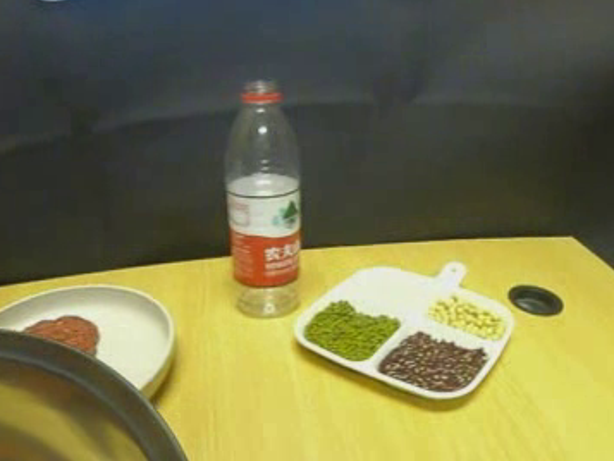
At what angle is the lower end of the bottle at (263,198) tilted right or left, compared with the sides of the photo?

Right by 2 degrees

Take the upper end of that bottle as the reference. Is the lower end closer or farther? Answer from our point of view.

Farther

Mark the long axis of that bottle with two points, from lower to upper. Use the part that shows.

(268,315) and (259,81)

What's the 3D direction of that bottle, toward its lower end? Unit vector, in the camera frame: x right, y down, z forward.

(0.00, 0.97, 0.23)

